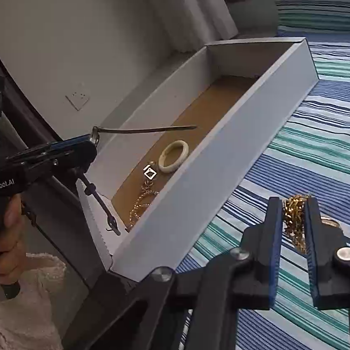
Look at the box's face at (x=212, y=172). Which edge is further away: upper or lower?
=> Lower.
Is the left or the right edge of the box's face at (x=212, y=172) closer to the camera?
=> Left.
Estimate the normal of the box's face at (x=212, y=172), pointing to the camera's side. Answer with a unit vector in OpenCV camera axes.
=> x=0.46, y=0.34, z=-0.82
